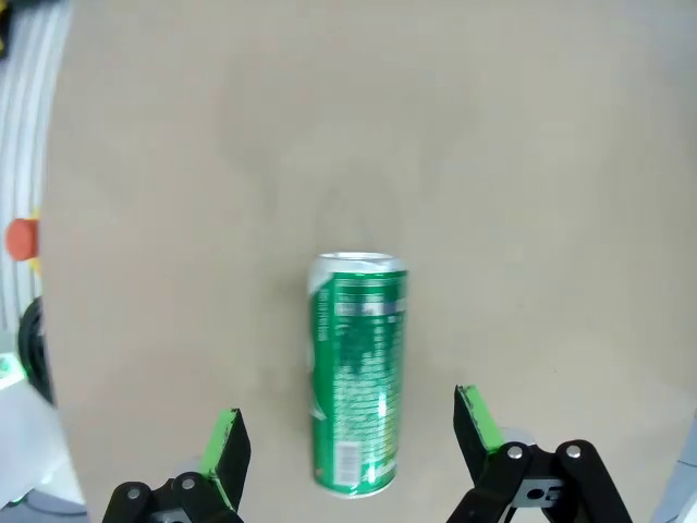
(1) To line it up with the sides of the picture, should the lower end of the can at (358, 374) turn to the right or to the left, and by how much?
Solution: Turn it to the right by 2 deg.
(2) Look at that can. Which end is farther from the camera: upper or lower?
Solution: The lower end.
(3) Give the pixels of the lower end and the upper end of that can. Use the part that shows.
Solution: (354, 496) and (362, 253)
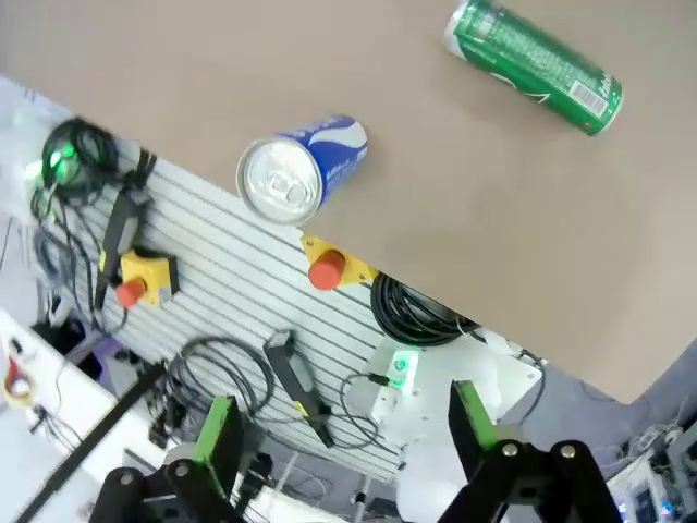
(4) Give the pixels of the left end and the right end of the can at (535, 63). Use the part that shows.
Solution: (450, 18) and (615, 117)
